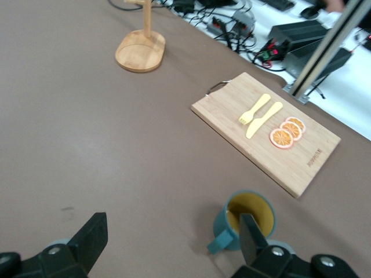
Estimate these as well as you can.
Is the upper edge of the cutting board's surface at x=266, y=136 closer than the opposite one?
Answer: No
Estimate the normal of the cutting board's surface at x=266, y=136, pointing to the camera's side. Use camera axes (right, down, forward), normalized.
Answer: x=0.13, y=-0.57, z=-0.81
